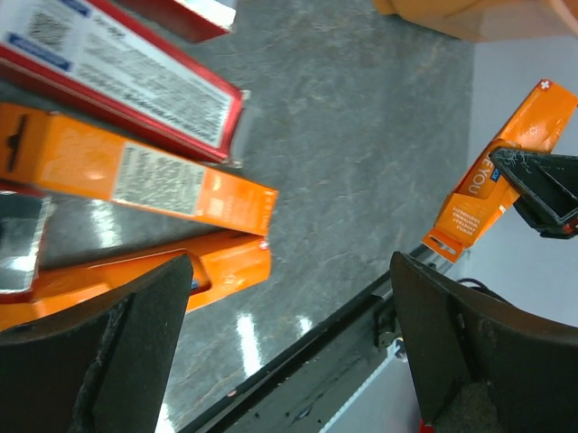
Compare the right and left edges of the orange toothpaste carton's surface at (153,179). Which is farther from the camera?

right

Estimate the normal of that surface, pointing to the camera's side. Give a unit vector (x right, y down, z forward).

[0.71, 0.15, -0.68]

